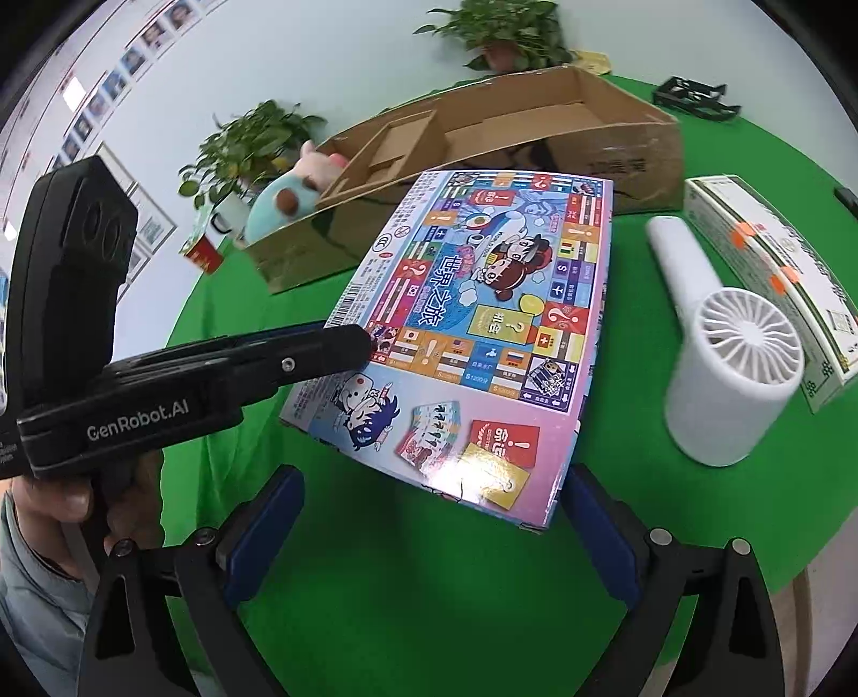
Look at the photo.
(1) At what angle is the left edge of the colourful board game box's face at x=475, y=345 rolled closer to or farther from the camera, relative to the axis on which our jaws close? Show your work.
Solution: Normal (right, down, forward): x=-0.31, y=-0.46, z=-0.83
Line between the fingertips: x=1.00, y=0.00, z=0.00
Result: Farther by 18 degrees
